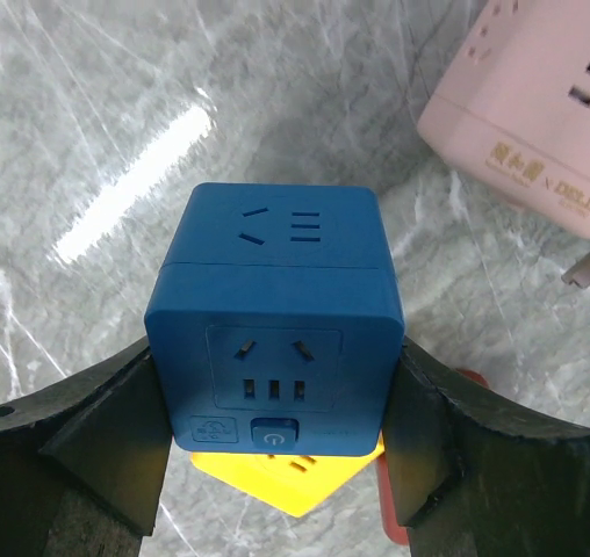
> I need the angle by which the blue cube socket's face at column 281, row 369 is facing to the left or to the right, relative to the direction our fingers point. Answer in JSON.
{"direction": "none", "degrees": 0}
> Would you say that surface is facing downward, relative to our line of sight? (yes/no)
yes
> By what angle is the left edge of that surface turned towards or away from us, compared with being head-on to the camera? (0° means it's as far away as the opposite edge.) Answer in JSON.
{"direction": "away", "degrees": 3}
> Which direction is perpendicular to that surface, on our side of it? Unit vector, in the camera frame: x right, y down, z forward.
(-0.01, 0.60, -0.80)
